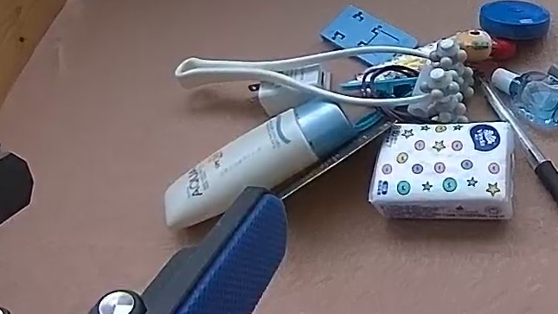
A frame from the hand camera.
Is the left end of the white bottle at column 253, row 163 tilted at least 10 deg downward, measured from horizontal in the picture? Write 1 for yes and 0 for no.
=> 1
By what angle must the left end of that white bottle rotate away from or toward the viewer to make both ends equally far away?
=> turn it toward the viewer by 14 deg
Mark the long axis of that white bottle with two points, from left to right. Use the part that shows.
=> column 161, row 214 and column 346, row 111
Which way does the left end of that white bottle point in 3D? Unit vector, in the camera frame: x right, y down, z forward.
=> x=-0.86, y=0.47, z=0.19
